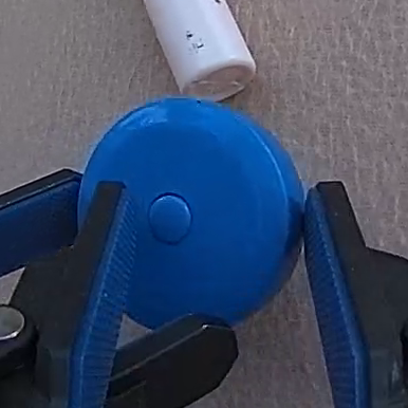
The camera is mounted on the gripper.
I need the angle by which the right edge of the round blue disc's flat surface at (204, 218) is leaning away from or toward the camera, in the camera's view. 16 degrees toward.
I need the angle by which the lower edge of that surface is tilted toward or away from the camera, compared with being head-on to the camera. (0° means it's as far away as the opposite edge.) 8 degrees away.
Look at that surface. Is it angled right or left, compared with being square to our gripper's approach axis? Left.
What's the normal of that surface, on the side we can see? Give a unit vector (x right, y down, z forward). [-0.27, 0.11, -0.96]
